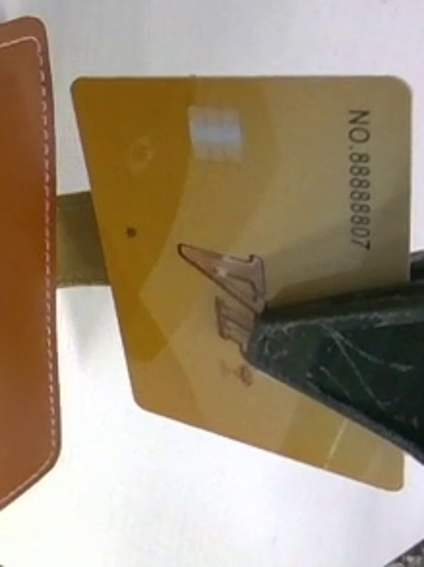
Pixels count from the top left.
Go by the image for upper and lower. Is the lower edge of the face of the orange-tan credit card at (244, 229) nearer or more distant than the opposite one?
more distant
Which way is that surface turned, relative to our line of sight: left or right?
left
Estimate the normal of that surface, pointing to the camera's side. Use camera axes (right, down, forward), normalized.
x=-0.44, y=0.54, z=-0.72
